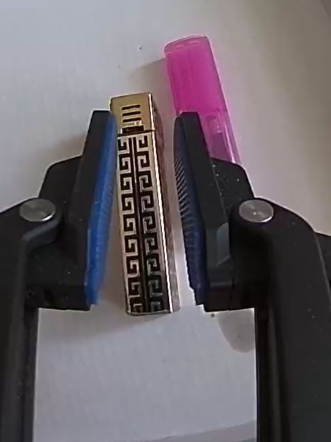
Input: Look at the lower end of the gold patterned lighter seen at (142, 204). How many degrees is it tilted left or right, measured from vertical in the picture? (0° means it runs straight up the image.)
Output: 4° right
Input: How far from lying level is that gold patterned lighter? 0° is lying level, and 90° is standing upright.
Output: 3°
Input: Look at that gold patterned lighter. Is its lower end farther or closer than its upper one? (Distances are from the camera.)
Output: Closer
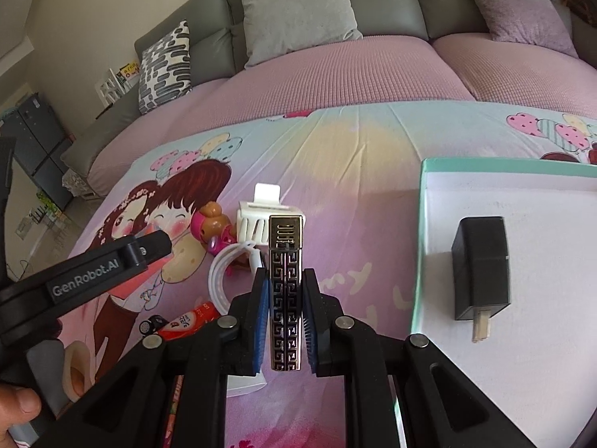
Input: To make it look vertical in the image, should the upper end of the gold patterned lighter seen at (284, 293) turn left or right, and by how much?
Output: Turn it 1° right
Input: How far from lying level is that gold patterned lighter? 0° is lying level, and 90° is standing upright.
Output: 33°
